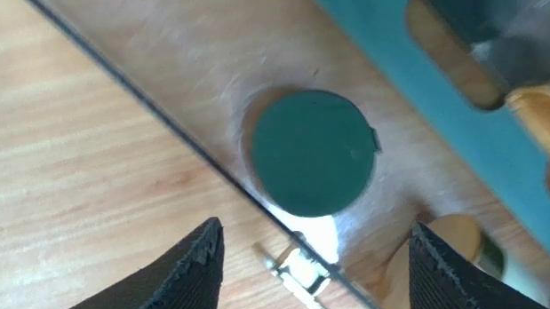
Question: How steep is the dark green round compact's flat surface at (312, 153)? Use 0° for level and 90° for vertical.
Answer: 1°

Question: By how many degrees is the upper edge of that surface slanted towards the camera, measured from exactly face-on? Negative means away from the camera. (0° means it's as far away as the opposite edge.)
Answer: 3

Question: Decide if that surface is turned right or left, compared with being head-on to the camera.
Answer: Right

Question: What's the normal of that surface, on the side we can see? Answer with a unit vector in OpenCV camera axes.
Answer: [0.21, 0.05, -0.98]

